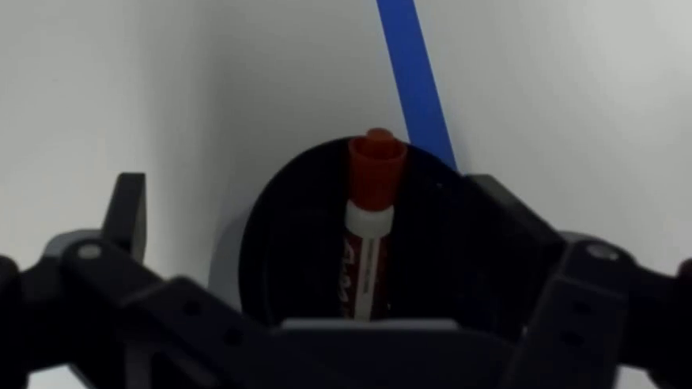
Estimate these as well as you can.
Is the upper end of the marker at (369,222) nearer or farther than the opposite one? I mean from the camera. nearer
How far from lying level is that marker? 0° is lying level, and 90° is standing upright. 48 degrees
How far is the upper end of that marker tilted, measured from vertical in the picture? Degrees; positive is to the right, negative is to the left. 8
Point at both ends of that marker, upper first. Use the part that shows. (382,128) and (356,319)
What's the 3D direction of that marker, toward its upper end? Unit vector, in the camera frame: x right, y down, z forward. (0.09, -0.80, -0.60)
